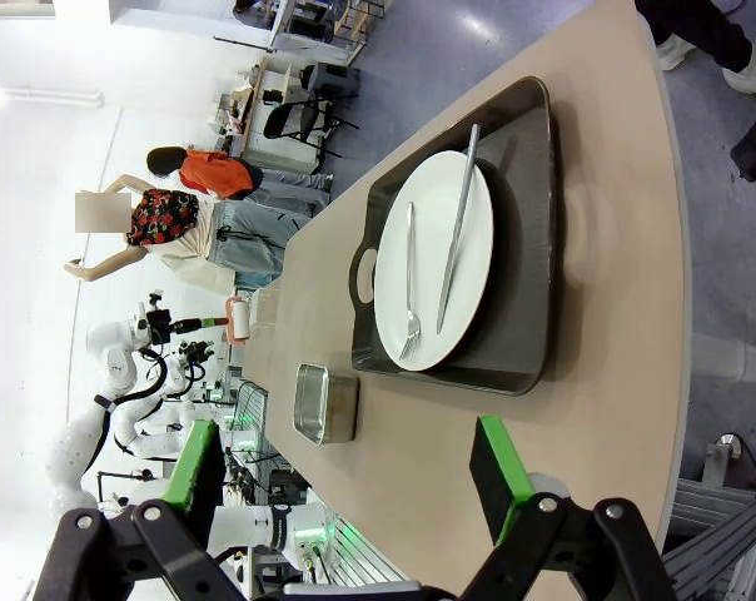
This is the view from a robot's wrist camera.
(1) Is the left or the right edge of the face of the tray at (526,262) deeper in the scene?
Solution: Left.
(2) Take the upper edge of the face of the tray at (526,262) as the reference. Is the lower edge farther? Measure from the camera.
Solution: No.
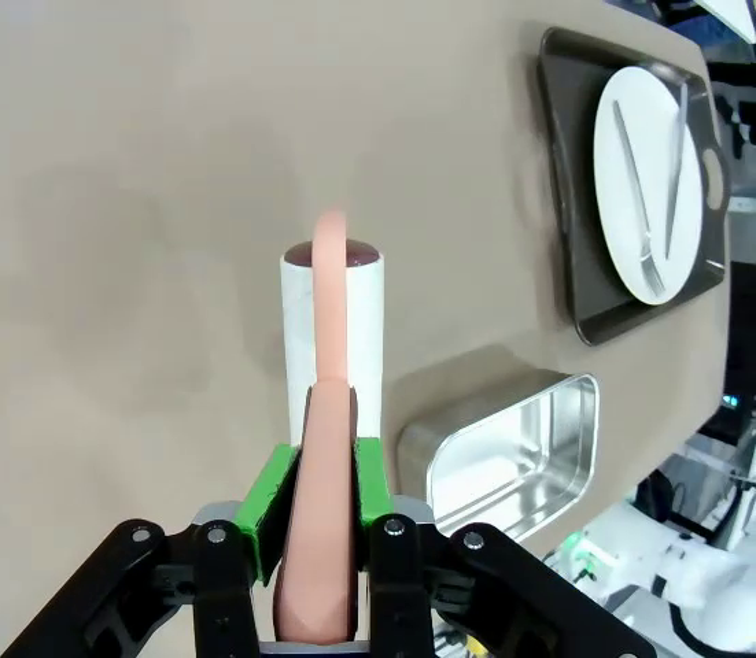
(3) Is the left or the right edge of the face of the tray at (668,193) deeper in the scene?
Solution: Right.
